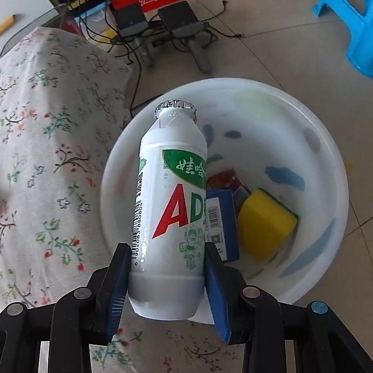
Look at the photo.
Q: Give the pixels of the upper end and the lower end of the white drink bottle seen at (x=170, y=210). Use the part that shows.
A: (x=176, y=100) and (x=163, y=319)
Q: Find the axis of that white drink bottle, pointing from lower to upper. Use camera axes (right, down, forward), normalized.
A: [0.04, -0.95, 0.31]
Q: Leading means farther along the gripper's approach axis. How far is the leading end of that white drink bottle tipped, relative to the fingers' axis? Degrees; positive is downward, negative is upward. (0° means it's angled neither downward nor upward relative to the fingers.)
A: -58
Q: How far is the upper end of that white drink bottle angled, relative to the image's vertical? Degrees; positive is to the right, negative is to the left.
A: 3
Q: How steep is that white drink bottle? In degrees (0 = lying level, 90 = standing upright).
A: 3 deg.
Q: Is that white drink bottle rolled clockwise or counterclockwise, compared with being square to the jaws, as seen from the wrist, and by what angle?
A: 4 deg CW.
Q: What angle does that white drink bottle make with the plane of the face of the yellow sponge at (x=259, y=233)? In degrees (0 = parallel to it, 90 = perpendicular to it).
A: 37 deg.
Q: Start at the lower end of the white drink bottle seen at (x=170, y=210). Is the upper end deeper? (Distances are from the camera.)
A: Yes.
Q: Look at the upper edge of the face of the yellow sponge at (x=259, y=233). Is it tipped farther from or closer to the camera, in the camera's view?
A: Closer.
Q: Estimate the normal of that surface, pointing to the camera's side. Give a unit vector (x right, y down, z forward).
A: [-0.65, 0.40, -0.65]
